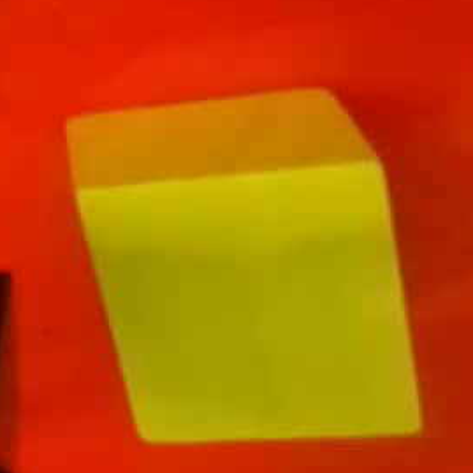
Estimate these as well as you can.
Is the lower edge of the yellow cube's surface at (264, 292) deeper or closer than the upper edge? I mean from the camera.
deeper
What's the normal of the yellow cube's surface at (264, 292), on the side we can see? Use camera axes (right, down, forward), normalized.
x=-0.12, y=0.51, z=-0.85
